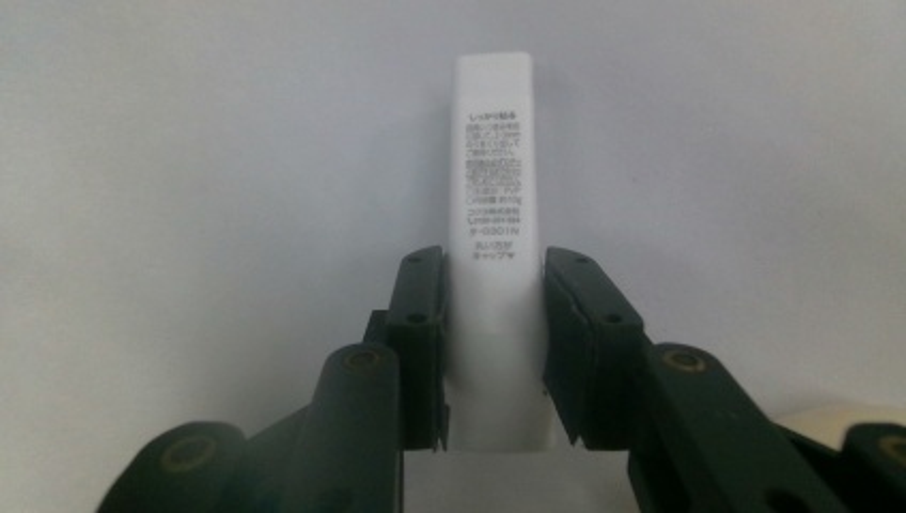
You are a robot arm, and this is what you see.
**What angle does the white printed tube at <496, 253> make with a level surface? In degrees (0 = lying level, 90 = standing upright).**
2°

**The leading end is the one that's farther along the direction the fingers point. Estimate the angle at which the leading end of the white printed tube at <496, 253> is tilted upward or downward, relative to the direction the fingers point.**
64° up

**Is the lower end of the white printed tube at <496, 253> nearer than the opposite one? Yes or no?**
yes

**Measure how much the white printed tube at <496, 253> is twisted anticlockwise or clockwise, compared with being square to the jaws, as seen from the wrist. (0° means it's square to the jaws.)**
0°

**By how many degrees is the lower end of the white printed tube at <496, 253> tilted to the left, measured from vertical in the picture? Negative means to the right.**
-1

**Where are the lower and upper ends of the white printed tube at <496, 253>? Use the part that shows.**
<498, 450> and <492, 55>

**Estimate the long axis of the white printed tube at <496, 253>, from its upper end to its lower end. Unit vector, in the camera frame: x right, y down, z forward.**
[0.00, 0.99, -0.14]

